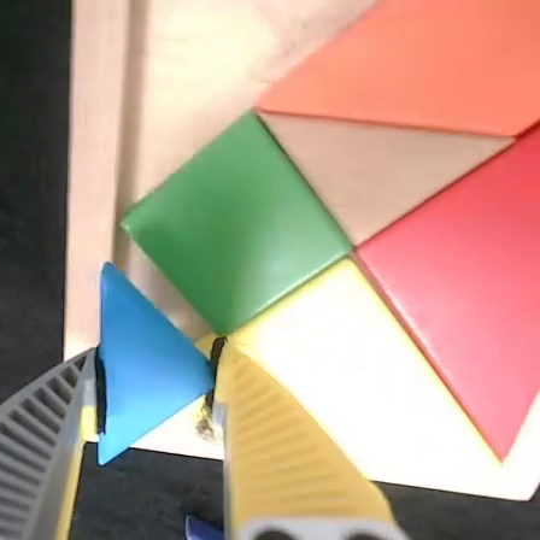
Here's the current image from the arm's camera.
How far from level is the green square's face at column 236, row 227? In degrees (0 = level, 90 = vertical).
3°
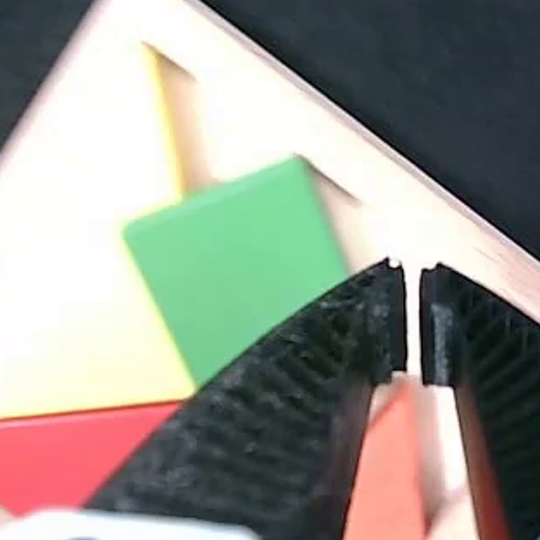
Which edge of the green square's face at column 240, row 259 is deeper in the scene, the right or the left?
left
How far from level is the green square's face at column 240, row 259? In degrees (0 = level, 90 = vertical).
3°
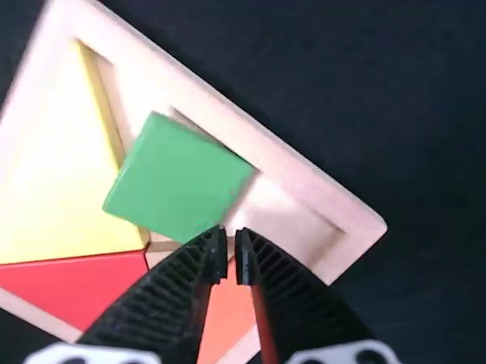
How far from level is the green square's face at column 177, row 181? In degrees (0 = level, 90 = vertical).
4°
